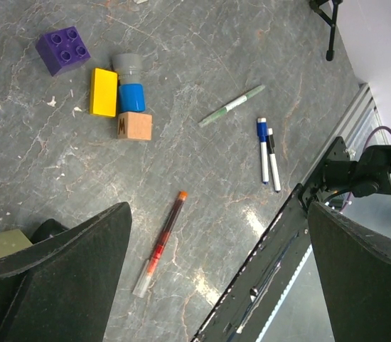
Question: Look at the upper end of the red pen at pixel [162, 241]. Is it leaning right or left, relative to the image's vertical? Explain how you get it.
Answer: Ends: upper [184, 191]; lower [137, 296]
Result: Right.

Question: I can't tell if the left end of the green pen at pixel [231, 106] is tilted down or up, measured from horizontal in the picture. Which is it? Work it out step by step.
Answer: Ends: left [199, 125]; right [264, 85]
Result: Down.

